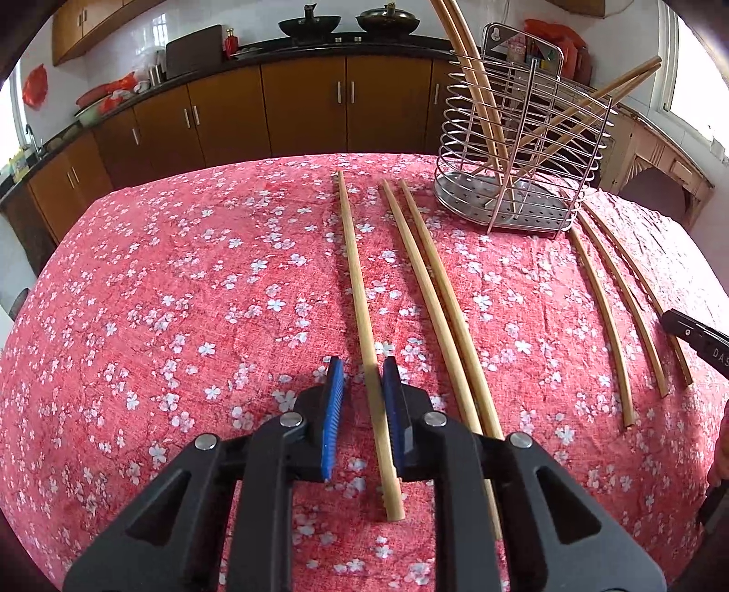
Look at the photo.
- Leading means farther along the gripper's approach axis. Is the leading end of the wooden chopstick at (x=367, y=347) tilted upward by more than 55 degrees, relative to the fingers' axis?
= No.
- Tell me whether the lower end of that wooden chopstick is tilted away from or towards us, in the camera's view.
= Towards.
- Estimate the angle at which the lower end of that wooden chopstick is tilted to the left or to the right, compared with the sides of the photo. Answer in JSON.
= {"direction": "right", "degrees": 9}
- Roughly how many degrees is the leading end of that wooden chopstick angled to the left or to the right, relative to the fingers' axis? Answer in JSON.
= {"direction": "left", "degrees": 9}
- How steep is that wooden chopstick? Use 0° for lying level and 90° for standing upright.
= 0 degrees.
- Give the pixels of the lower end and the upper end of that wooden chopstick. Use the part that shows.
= (x=395, y=521) and (x=340, y=171)
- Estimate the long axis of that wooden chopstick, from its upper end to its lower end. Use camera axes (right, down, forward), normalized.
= [0.13, 0.78, -0.62]
